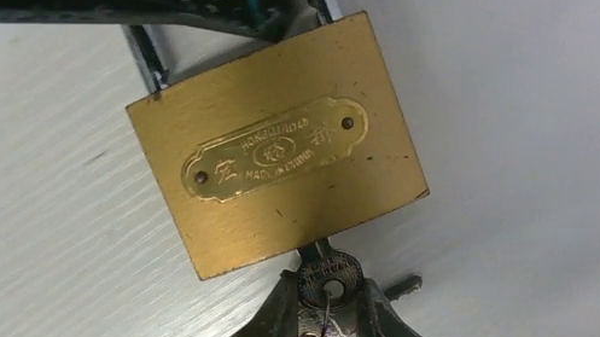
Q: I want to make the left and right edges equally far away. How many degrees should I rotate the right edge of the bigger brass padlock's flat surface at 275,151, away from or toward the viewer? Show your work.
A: Normal (right, down, forward): x=0.01, y=0.12, z=-0.99
Result: turn it 2 degrees away from the viewer
